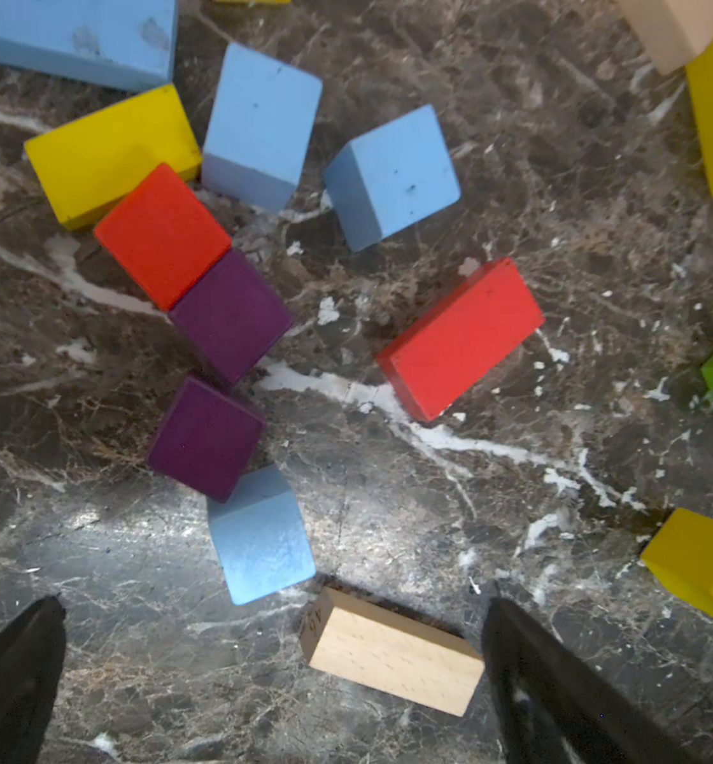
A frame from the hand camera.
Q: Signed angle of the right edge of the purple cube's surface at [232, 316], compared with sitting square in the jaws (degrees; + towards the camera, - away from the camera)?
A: -10
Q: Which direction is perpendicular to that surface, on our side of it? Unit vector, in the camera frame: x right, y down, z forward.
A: x=0.36, y=0.10, z=-0.93
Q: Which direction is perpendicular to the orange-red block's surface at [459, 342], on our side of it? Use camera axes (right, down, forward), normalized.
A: x=0.36, y=0.10, z=-0.93
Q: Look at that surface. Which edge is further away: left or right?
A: right
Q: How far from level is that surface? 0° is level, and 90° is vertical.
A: 1 degree
